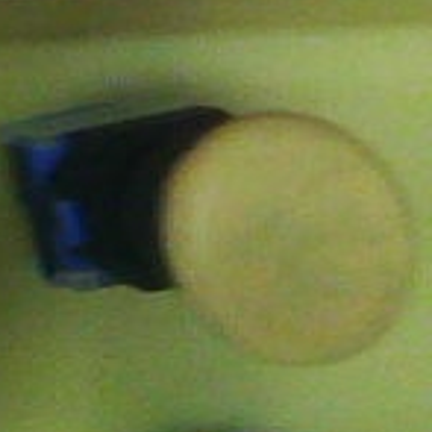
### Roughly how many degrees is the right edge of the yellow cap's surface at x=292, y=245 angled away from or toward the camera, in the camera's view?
29 degrees away from the camera

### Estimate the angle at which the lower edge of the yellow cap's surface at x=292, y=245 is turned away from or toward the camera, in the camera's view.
10 degrees away from the camera

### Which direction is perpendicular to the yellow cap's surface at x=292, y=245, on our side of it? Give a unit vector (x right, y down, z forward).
(0.45, 0.13, -0.88)

